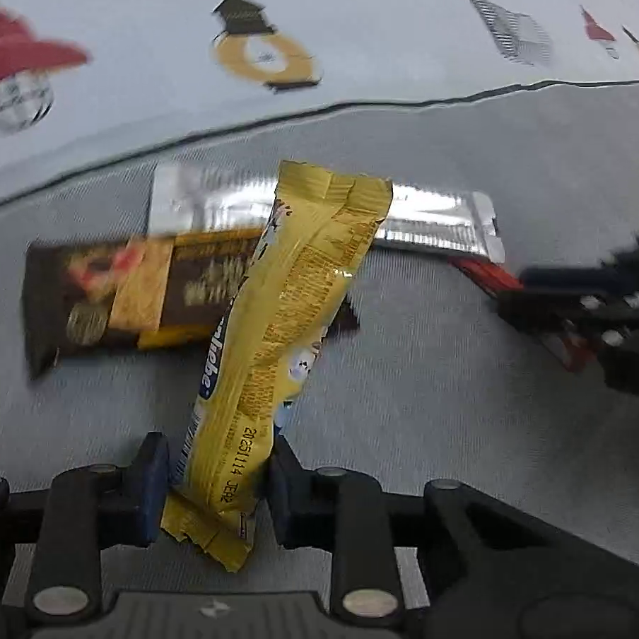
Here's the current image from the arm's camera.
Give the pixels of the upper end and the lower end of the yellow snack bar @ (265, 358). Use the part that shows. (342, 161) and (182, 552)
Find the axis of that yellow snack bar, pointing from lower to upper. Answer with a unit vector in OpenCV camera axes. x=0.37, y=-0.93, z=0.04
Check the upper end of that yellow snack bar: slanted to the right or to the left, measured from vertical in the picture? Right
